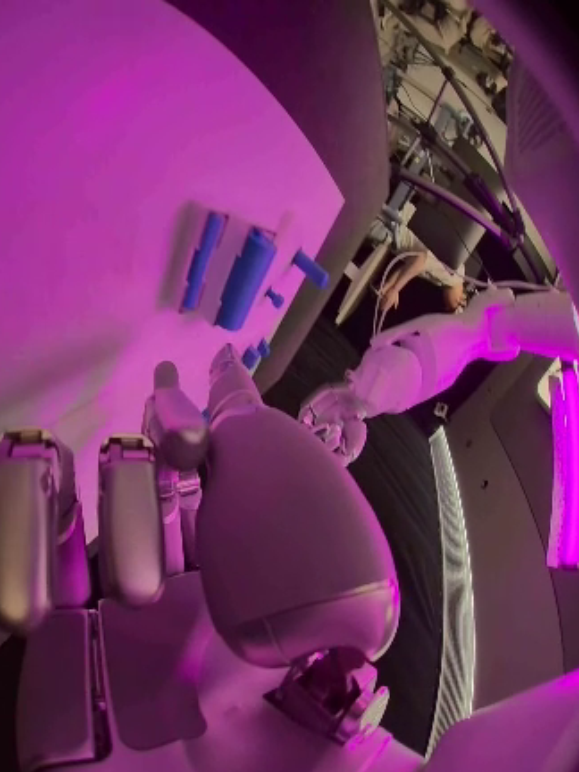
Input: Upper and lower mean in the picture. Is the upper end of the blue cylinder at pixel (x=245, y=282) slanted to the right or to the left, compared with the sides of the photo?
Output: right
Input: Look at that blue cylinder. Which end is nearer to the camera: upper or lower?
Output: upper
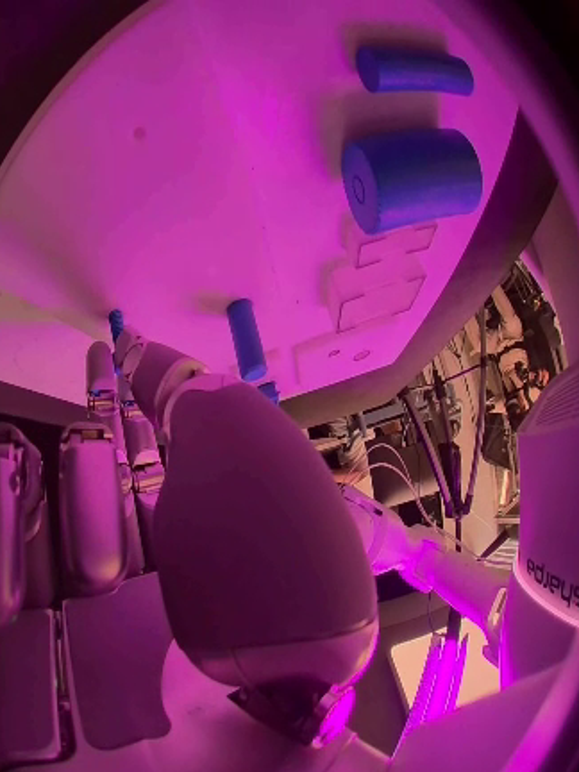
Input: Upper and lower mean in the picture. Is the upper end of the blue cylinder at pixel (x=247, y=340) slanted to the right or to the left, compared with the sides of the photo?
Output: left
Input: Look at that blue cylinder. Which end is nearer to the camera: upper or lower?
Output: lower
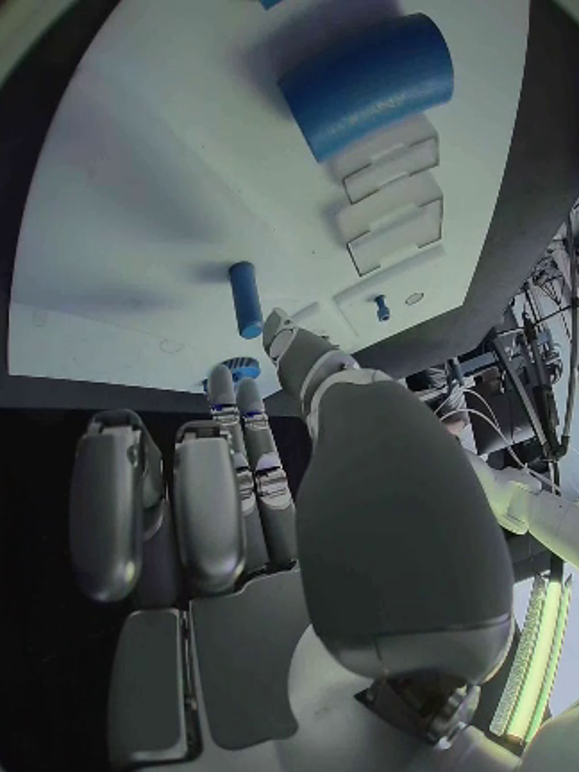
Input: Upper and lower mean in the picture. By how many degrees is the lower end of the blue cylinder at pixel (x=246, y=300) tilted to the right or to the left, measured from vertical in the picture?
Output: 10° right
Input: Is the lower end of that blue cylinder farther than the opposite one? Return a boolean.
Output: false
